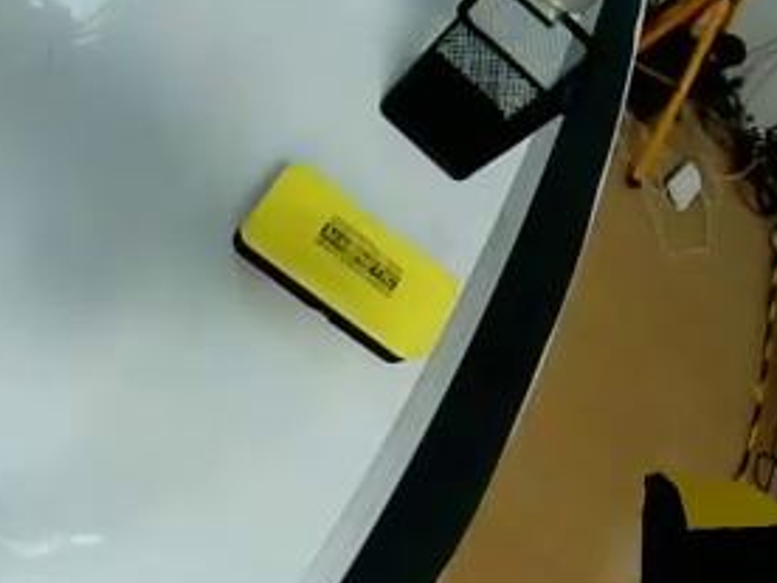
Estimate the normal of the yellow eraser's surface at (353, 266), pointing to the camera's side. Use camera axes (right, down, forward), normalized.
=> [0.44, -0.21, -0.87]
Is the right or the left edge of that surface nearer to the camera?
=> the left edge
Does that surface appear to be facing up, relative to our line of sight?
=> yep
